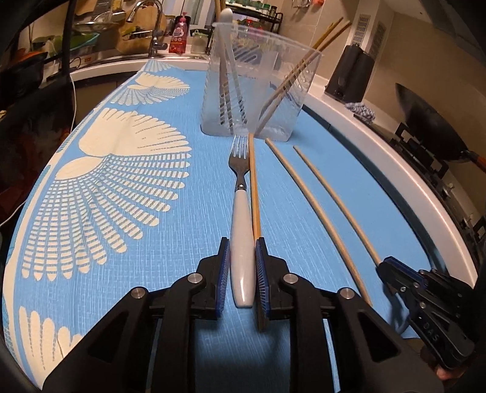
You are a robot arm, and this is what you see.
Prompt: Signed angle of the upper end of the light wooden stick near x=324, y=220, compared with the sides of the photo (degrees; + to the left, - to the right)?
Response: 32

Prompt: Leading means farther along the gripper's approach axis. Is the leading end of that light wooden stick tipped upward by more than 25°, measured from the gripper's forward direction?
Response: Yes.

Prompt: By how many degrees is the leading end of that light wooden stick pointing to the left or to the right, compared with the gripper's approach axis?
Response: To the left by 21°.

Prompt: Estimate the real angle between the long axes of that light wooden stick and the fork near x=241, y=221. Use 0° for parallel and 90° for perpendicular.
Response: 17°.

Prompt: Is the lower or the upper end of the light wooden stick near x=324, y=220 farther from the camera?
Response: The upper end.

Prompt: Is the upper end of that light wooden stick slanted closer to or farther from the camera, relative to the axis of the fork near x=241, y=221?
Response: Closer to the camera.

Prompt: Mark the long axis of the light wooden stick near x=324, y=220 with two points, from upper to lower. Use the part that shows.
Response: x=267, y=138 and x=371, y=305

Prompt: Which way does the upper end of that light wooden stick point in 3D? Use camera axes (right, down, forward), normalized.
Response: [-0.30, -0.72, 0.62]

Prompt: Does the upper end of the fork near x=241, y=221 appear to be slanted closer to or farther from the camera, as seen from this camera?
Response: Farther from the camera.

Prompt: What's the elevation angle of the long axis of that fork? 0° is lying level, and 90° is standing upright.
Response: 3°.

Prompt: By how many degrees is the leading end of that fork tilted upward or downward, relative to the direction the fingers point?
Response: Upward by 27°.

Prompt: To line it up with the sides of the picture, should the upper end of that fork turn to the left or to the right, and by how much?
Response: Turn it to the right by 2°.

